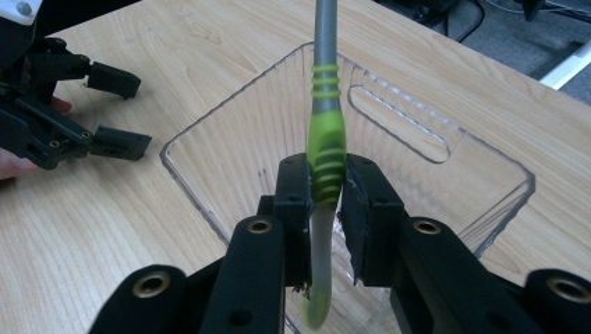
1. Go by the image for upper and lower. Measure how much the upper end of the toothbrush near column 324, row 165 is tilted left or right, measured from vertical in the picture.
1° right
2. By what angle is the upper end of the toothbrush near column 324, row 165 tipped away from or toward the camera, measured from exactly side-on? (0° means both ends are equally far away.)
7° toward
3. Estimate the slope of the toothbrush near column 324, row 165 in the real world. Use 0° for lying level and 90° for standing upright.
40°
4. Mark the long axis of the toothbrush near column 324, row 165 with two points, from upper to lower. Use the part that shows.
column 327, row 0 and column 322, row 329
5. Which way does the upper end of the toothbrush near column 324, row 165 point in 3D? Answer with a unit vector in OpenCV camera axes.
x=0.01, y=-1.00, z=-0.09
